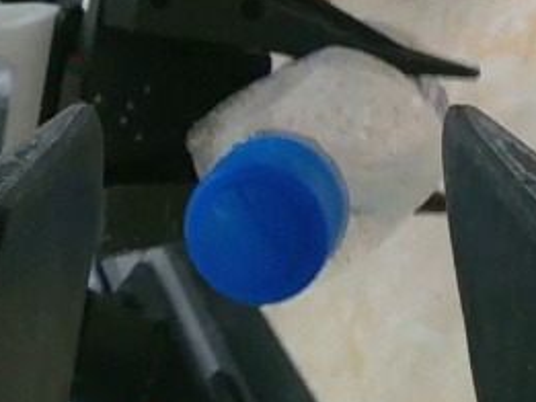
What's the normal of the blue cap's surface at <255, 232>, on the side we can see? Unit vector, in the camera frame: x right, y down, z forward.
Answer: (-0.20, 0.23, -0.95)
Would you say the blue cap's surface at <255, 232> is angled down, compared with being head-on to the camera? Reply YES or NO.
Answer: YES
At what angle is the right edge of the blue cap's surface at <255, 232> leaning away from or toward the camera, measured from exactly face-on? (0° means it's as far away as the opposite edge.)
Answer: 13° toward the camera
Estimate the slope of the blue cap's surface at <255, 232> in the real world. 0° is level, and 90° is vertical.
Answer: 60°
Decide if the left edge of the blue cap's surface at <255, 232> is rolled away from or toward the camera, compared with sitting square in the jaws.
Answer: away from the camera
